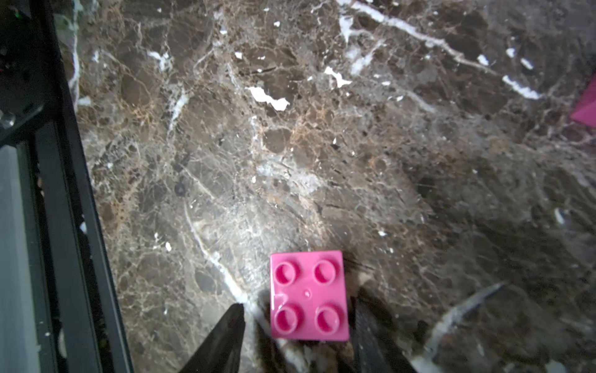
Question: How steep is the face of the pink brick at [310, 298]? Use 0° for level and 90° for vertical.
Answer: 11°.

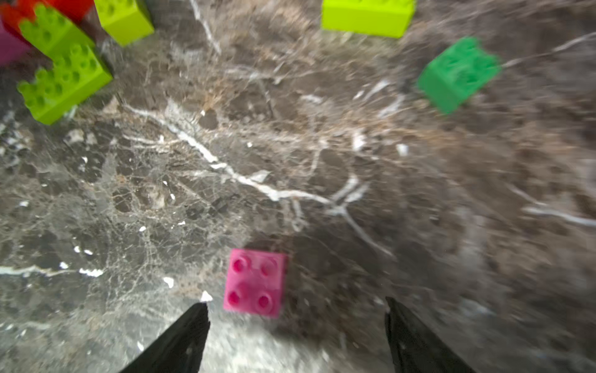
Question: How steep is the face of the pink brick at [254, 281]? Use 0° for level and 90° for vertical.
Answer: 5°.

